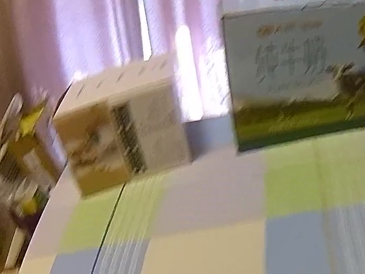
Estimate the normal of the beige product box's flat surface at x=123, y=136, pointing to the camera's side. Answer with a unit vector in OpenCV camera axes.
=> [0.06, 0.46, -0.89]
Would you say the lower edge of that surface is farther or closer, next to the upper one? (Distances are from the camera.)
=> Farther.
